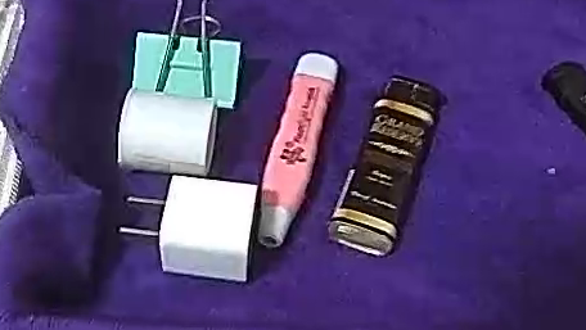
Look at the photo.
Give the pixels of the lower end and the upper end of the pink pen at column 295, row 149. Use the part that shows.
column 268, row 245 and column 322, row 54

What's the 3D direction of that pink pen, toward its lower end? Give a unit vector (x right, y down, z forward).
x=-0.22, y=0.77, z=-0.60

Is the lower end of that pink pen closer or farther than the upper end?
closer

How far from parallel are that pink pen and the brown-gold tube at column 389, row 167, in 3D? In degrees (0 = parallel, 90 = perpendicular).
8°

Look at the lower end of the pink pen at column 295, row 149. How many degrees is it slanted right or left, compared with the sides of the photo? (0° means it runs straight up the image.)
16° left

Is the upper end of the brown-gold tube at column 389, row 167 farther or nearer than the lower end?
farther

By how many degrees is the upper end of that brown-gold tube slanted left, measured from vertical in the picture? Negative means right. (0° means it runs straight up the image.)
-20

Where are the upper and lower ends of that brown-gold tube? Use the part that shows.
column 420, row 81 and column 357, row 252

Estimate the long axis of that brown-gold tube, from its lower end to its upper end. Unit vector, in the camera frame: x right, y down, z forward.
x=0.34, y=-0.73, z=0.59

